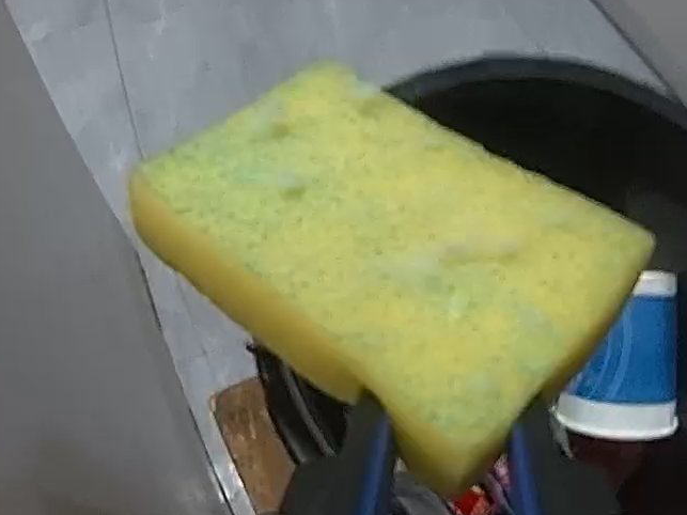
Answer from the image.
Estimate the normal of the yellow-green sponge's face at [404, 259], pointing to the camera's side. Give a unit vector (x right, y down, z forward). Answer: x=-0.06, y=-0.60, z=-0.80
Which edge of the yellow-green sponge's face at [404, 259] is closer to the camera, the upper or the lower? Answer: lower
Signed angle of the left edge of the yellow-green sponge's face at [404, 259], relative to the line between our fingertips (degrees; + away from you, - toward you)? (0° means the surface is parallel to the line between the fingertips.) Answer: -3
